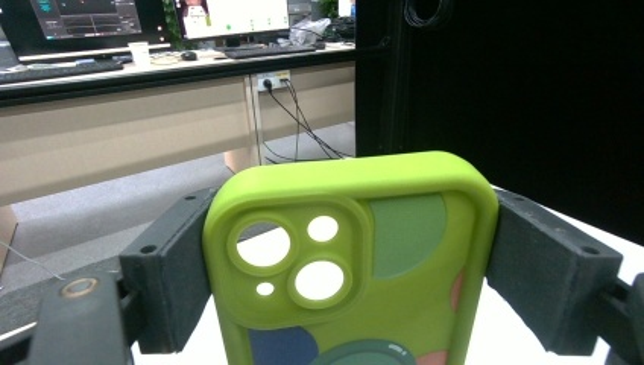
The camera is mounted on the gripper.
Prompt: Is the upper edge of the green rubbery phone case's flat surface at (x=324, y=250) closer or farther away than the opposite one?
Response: Closer

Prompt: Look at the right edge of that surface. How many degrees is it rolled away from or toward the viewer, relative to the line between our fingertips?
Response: Away from the viewer by 6°

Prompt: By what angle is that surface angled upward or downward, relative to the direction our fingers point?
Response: Downward by 1°

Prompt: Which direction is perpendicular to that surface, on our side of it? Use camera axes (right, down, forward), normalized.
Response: [0.11, 0.31, -0.94]

